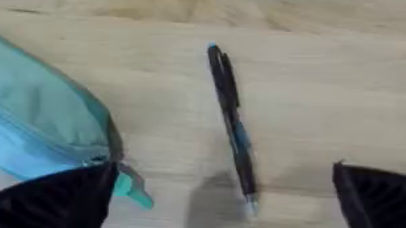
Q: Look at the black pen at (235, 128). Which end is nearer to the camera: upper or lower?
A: The lower end
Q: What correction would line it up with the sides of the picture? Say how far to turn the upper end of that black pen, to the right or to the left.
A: Turn it 13° to the right
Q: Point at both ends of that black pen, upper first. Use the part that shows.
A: (215, 43) and (255, 214)
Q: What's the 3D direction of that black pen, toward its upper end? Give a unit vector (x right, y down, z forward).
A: [-0.22, -0.96, 0.19]
